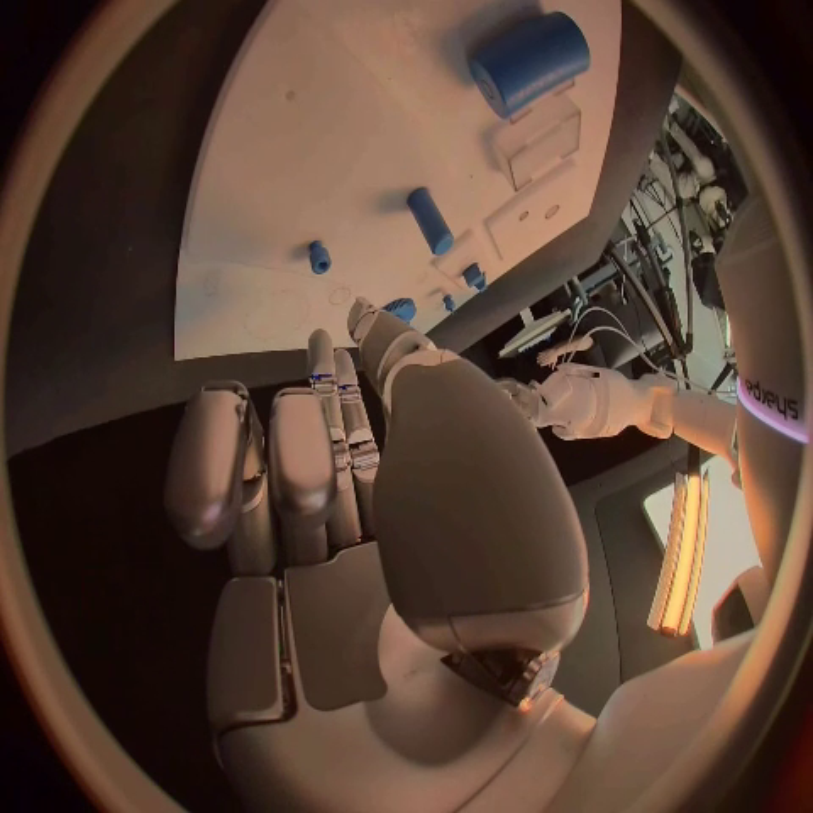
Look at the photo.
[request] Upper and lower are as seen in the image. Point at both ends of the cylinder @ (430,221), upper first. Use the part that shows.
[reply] (412,192) and (447,250)
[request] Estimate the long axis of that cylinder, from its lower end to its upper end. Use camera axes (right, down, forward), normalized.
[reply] (-0.45, -0.89, 0.06)
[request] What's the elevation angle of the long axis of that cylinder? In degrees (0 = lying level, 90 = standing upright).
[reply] 87 degrees
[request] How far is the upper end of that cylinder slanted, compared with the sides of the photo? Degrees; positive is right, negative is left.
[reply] -31
